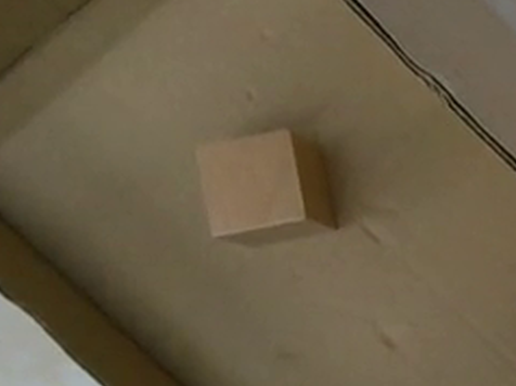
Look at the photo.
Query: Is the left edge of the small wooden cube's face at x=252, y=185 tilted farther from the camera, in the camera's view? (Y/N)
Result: Y
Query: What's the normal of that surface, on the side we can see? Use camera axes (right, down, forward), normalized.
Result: x=-0.40, y=-0.10, z=-0.91
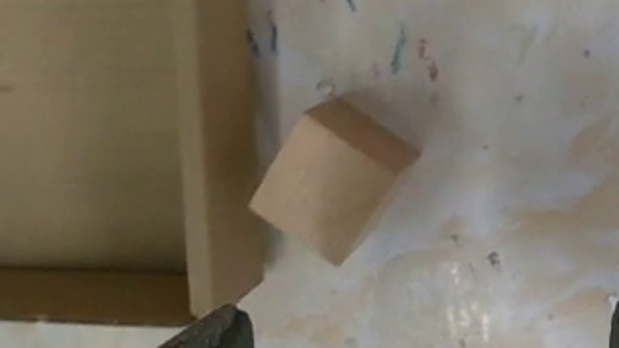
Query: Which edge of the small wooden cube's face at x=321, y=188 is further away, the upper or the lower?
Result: lower
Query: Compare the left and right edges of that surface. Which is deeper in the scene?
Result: left
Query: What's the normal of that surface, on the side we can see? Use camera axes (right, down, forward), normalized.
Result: x=-0.32, y=0.21, z=-0.92
